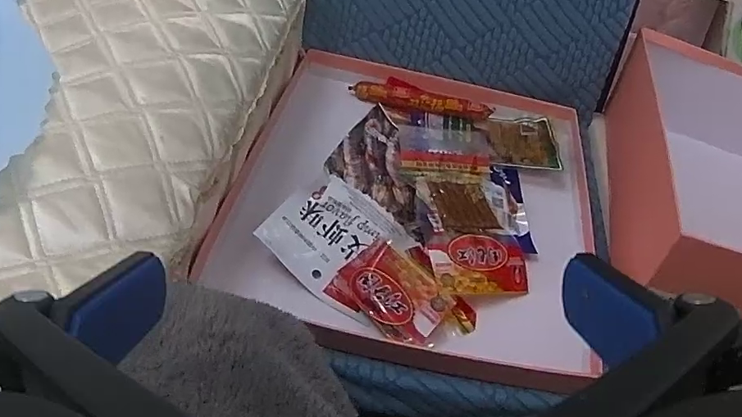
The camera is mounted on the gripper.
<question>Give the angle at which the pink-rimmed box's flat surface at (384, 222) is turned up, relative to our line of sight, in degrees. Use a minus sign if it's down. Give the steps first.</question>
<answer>Normal (right, down, forward): [0.12, -0.70, -0.70]
Result: 44</answer>
